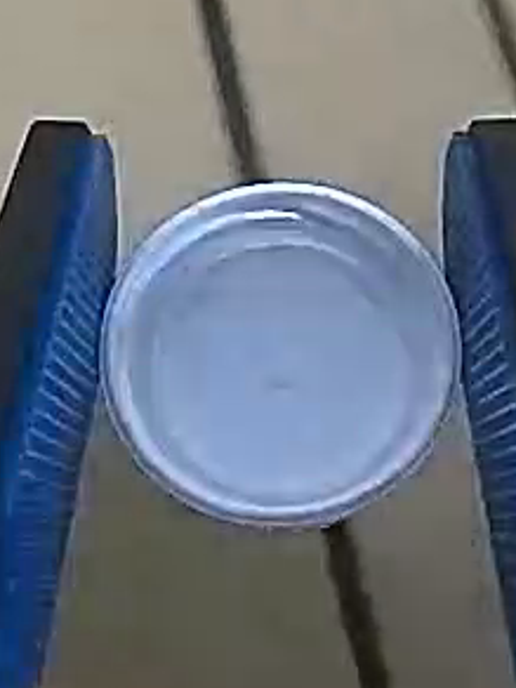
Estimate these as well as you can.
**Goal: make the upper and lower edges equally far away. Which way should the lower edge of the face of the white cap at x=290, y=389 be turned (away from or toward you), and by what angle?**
turn it 8 degrees away from me

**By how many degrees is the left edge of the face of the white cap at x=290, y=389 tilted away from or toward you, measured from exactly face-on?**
3 degrees toward

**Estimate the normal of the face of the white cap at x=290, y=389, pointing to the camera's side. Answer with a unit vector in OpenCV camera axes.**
(0.03, -0.17, -0.98)

